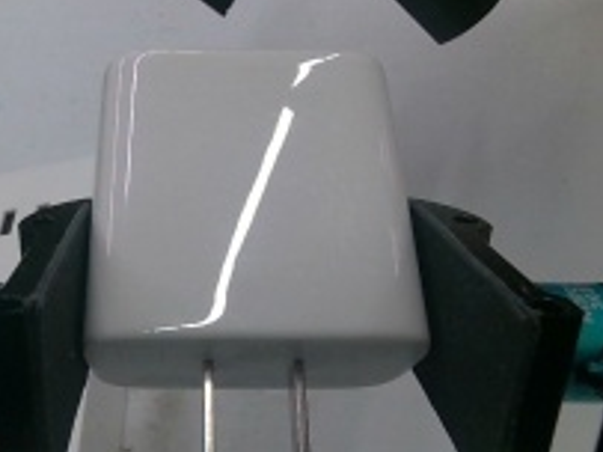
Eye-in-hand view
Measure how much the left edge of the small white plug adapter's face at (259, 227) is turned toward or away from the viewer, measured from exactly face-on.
Toward by 5°
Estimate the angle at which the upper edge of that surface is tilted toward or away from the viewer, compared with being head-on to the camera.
Away by 29°
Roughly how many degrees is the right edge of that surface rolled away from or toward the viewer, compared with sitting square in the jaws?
Toward by 1°
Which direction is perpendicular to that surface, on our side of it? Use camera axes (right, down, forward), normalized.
[0.12, -0.48, -0.87]
